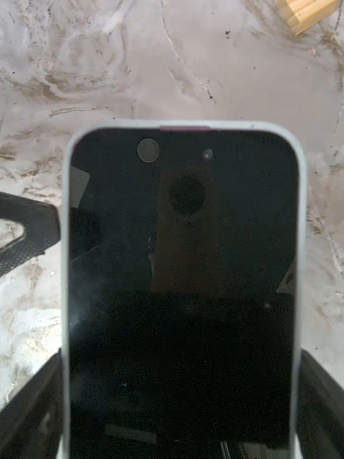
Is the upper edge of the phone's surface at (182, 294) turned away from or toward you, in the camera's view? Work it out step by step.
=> Normal (right, down, forward): [-0.06, 0.09, -0.99]
Result: toward
